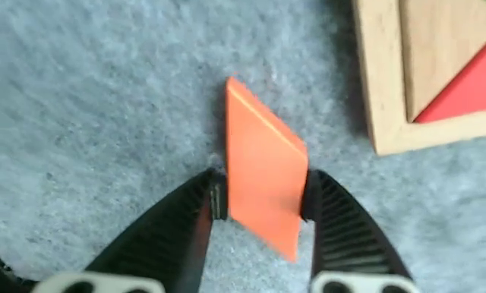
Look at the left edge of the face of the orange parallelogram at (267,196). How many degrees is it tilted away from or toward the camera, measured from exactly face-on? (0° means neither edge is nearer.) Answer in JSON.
{"direction": "away", "degrees": 2}
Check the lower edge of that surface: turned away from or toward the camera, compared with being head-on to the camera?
Away
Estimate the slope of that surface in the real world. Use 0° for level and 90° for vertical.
1°
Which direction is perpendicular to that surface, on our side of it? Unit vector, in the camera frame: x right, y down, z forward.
x=-0.08, y=0.57, z=-0.82
